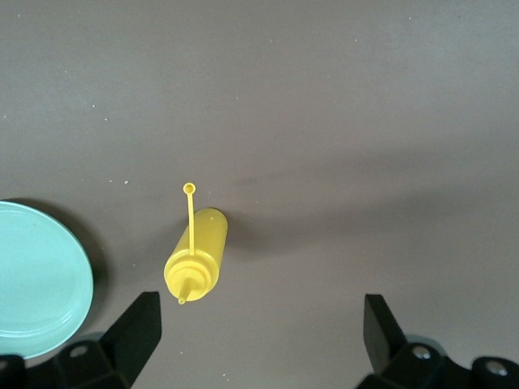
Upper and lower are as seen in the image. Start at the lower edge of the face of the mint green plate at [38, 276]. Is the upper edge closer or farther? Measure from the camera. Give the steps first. Normal (right, down, forward): [-0.01, 0.22, -0.97]
Result: closer
